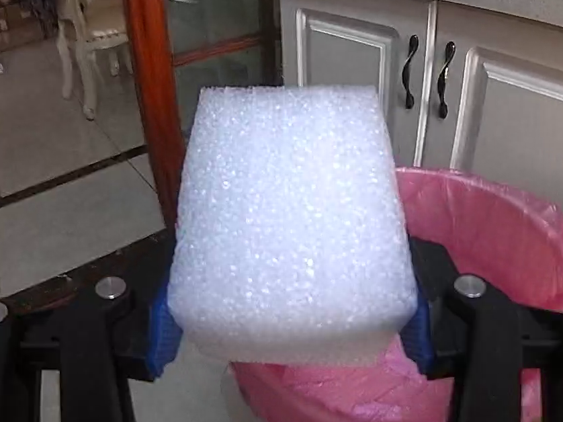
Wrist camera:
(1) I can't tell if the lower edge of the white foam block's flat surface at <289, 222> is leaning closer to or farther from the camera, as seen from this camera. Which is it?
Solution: Closer to the camera.
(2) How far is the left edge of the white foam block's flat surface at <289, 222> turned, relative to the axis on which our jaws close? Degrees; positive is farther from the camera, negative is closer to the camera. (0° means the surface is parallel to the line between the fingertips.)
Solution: 1
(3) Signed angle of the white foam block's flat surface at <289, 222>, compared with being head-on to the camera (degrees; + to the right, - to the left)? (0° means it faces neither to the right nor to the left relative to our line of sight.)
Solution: -1
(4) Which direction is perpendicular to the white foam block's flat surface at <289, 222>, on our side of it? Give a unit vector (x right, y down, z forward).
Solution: [-0.03, -0.44, -0.90]
